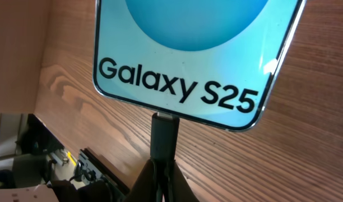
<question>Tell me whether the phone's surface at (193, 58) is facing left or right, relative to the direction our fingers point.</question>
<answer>left</answer>
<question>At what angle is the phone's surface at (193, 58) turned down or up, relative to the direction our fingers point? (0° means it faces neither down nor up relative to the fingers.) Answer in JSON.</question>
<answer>{"direction": "up", "degrees": 12}</answer>
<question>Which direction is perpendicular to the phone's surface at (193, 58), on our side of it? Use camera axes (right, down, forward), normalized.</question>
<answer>(-0.21, 0.22, -0.95)</answer>
